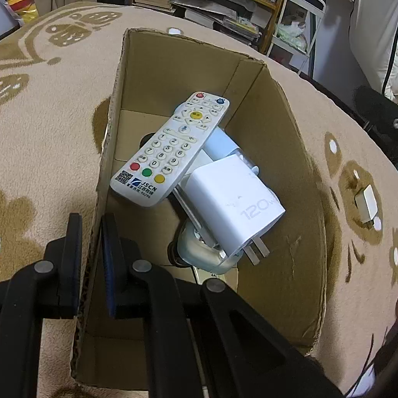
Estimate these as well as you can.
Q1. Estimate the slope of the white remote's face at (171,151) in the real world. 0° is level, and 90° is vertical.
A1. 13°.

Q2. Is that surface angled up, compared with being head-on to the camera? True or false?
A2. True.

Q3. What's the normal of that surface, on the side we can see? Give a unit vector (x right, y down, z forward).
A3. x=0.12, y=-0.52, z=-0.84

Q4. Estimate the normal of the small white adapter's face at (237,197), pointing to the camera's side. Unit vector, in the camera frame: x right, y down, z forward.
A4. x=0.24, y=-0.58, z=-0.78

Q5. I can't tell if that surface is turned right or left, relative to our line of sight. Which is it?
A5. Right.

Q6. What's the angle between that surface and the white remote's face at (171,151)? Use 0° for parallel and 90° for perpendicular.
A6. 9°.

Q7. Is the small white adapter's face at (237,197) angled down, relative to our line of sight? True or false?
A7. False.

